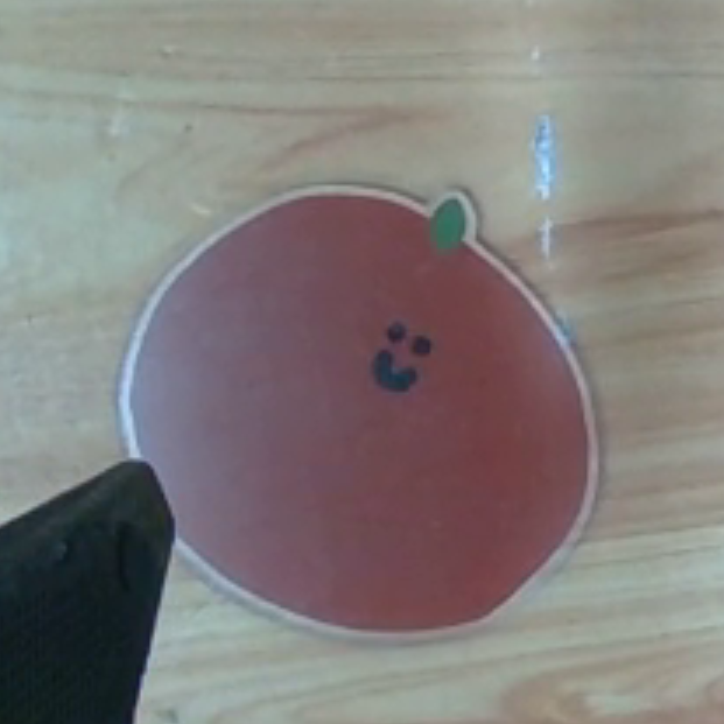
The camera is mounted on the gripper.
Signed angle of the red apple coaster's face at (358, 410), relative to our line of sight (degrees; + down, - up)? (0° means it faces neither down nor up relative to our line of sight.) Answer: 9
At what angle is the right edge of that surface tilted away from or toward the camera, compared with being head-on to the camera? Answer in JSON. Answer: {"direction": "toward", "degrees": 6}
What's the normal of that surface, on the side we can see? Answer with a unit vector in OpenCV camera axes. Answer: (-0.10, 0.13, -0.99)
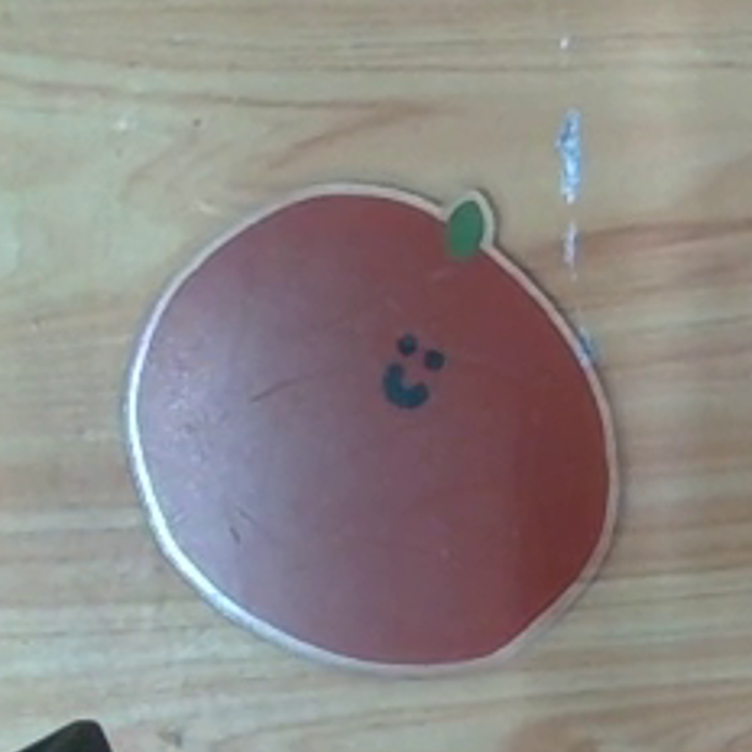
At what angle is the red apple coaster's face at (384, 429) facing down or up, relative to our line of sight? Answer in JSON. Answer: {"direction": "down", "degrees": 3}
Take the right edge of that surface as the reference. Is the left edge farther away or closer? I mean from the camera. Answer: Farther away.
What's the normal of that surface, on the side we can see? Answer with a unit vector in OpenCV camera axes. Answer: (-0.18, 0.02, -0.98)
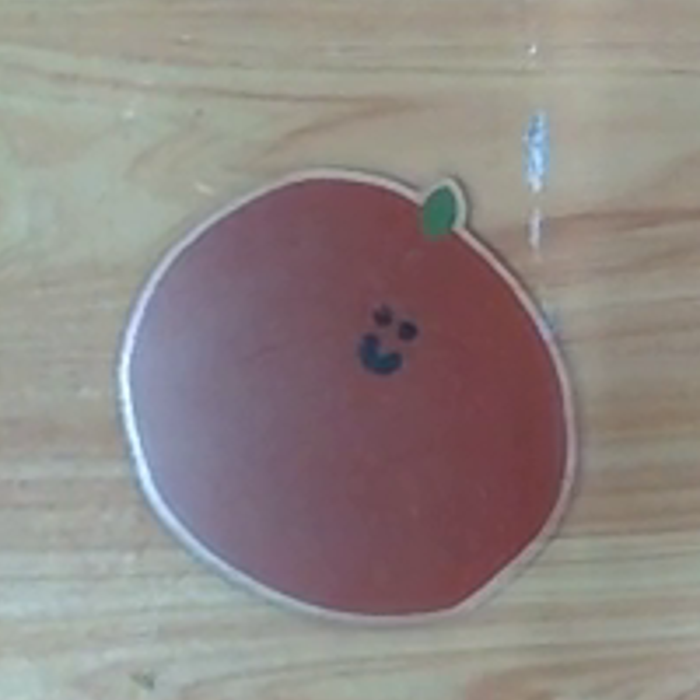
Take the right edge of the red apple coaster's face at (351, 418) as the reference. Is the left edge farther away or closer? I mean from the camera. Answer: Farther away.
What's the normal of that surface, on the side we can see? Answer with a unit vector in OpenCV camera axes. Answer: (-0.15, 0.03, -0.99)
